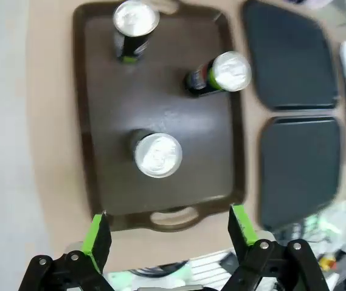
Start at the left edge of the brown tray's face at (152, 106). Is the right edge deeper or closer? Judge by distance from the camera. deeper
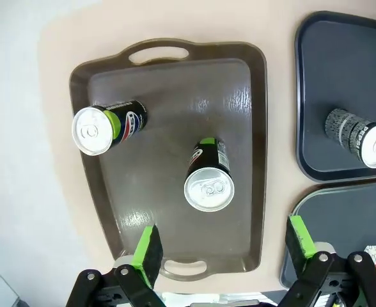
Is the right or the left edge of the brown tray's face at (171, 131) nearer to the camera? right
